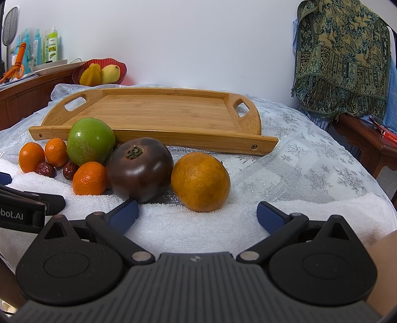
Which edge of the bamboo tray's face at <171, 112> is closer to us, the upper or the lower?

lower

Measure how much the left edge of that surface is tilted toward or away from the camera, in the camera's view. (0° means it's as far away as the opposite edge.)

toward by 2°

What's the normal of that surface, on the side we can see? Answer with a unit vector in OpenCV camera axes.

[0.07, -0.83, -0.55]

